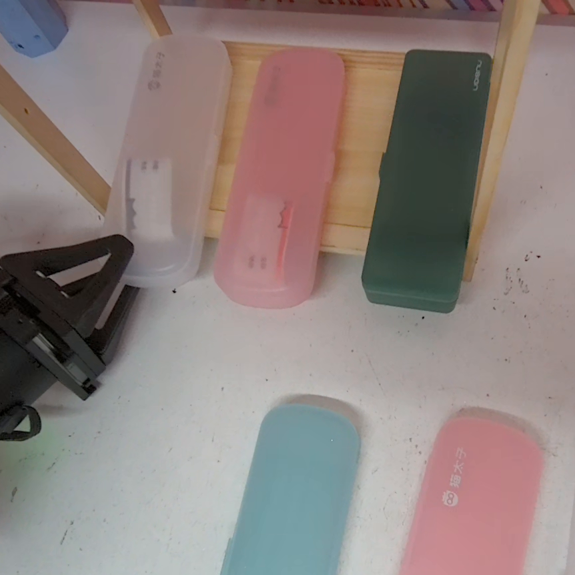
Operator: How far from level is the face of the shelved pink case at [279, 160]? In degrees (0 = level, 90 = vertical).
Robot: 1 degree
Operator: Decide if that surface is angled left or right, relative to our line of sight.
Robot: Left
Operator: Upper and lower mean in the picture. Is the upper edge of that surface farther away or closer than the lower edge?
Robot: Farther away
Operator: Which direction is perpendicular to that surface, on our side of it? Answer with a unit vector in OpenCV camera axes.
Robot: [-0.26, -0.46, -0.84]
